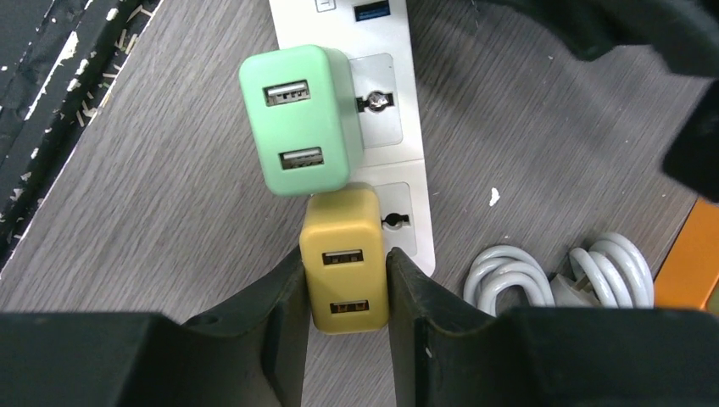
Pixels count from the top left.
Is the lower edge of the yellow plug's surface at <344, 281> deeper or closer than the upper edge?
Deeper
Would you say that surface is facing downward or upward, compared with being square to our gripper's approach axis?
Up
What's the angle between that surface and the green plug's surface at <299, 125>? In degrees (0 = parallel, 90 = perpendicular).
4°
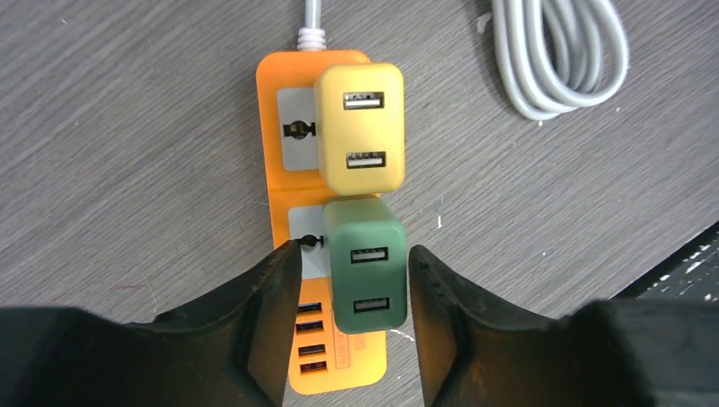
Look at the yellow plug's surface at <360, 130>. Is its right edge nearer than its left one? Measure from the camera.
Nope
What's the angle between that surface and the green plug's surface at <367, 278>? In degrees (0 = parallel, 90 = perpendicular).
1°
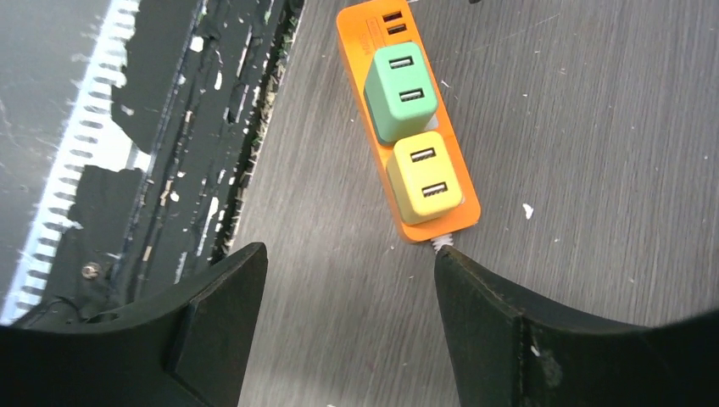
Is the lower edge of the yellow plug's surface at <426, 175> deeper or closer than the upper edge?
Closer
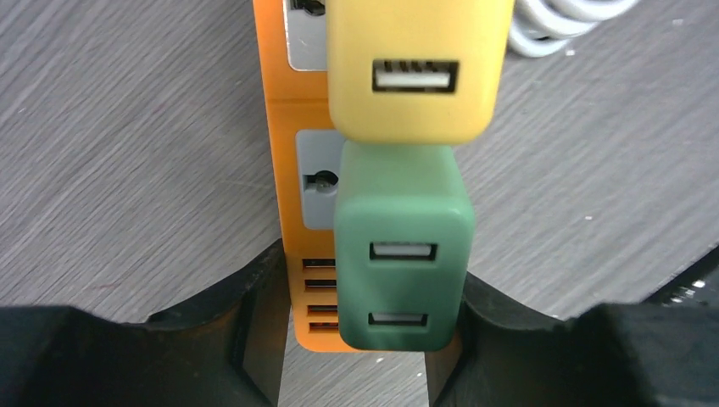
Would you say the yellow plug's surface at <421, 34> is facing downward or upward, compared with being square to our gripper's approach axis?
Up
